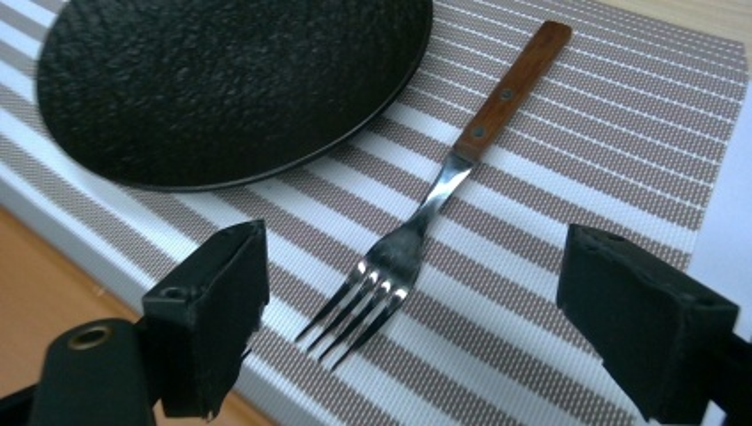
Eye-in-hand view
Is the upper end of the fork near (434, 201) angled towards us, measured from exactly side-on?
no
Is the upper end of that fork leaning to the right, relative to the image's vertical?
yes
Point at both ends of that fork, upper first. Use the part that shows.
(561, 22) and (320, 361)
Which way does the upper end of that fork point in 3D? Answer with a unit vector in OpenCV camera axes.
[0.59, -0.78, 0.22]
